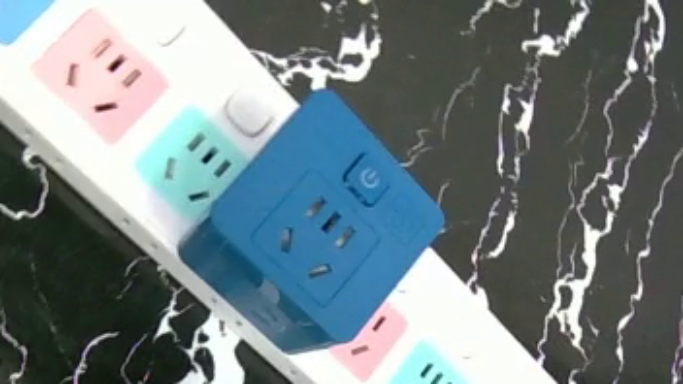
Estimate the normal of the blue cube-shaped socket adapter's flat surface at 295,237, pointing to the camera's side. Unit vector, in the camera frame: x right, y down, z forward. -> (0.35, -0.26, -0.90)
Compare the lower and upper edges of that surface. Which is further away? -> The upper edge.
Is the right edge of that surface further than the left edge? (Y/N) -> Y
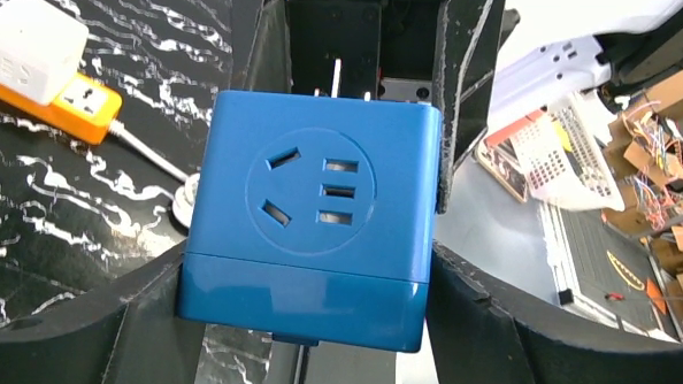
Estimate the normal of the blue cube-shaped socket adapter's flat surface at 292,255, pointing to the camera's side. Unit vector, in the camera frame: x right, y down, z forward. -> (-0.07, -0.21, -0.97)
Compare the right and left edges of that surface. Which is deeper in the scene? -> The left edge.
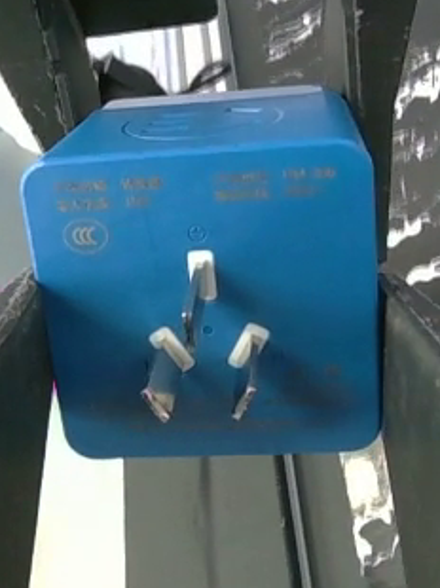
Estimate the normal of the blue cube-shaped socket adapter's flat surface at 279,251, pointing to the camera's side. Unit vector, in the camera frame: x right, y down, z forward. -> (-0.04, 0.36, -0.93)
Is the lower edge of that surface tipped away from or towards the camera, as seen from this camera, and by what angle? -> Away from the camera by 18°.
